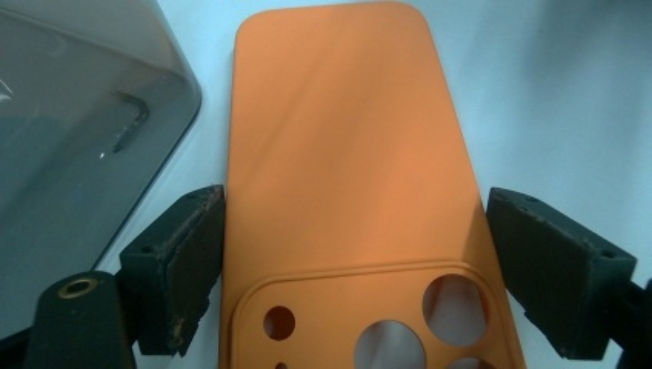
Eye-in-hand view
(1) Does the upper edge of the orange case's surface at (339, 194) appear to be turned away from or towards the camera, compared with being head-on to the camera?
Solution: Away
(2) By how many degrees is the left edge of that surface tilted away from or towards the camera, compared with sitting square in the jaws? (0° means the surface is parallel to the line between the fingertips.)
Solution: Away by 2°
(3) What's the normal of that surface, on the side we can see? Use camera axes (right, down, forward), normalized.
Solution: x=-0.02, y=-0.44, z=-0.90
